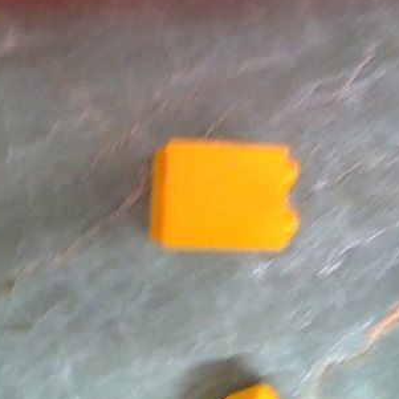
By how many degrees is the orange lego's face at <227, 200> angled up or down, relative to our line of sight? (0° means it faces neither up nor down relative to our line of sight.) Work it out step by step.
Normal (right, down, forward): x=0.22, y=0.00, z=-0.98
Result: 0°.
